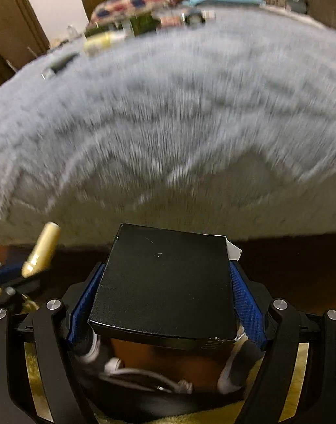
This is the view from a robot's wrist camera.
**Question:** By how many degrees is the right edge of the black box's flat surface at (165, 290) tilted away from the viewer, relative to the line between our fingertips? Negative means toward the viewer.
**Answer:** 6

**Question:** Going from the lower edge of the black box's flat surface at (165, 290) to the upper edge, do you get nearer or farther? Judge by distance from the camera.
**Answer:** Farther.

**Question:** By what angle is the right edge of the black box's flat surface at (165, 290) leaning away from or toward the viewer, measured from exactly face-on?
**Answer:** 7° away from the viewer.

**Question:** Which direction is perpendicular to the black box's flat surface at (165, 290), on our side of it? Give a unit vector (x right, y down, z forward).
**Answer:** [0.12, -0.80, -0.58]

